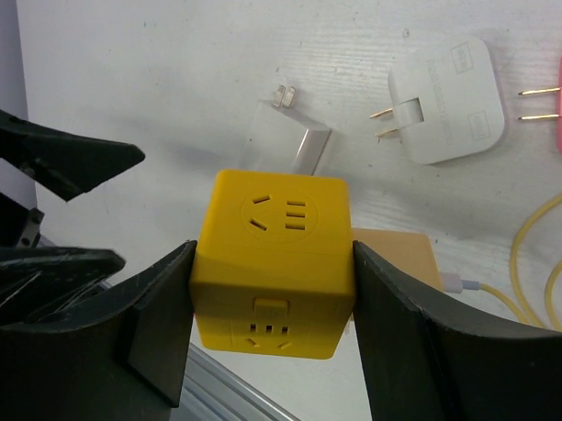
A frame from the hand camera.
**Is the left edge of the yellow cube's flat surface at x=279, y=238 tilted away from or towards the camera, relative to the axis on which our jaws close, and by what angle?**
Towards by 3 degrees

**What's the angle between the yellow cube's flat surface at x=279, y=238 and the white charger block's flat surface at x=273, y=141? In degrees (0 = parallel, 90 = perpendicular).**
63 degrees

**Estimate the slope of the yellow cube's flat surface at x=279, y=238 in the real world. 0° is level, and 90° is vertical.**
64 degrees

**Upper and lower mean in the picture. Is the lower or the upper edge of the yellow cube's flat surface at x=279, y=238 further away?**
Upper

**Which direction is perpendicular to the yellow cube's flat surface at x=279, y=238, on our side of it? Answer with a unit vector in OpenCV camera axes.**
[0.07, -0.64, -0.77]

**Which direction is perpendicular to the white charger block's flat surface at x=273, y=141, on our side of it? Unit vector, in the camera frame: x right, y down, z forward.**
[-0.60, 0.16, -0.79]

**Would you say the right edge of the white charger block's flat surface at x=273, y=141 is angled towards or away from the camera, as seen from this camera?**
Towards

